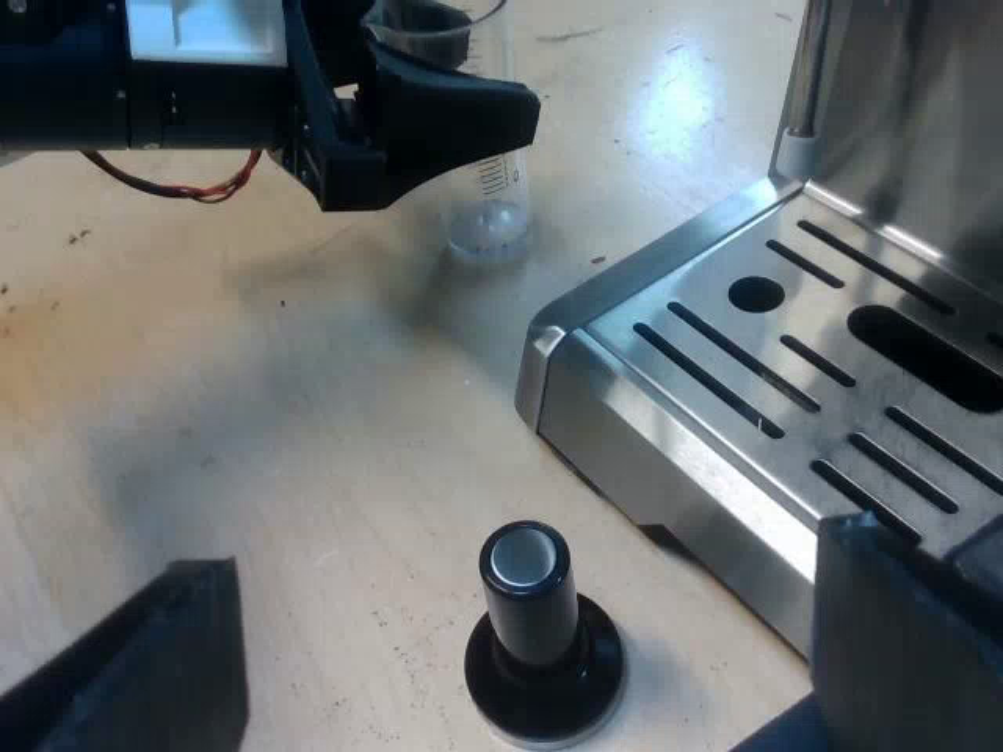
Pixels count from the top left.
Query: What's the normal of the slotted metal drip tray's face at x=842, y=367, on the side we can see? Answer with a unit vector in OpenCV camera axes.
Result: (-0.12, -0.68, -0.73)
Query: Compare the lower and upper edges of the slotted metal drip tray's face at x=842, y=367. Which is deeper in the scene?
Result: Upper
